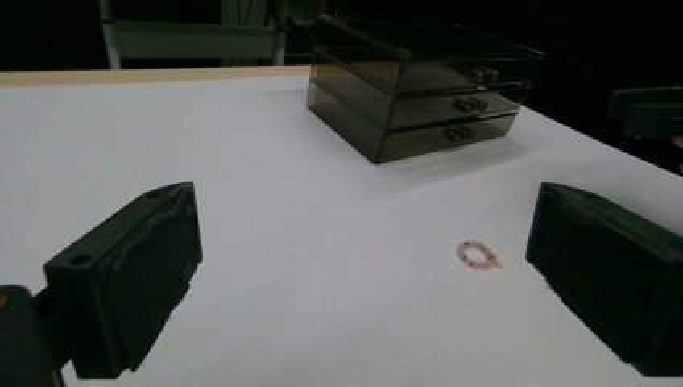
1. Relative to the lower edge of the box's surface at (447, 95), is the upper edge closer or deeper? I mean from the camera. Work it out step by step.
Normal (right, down, forward): (0.55, 0.57, -0.61)
Result: closer
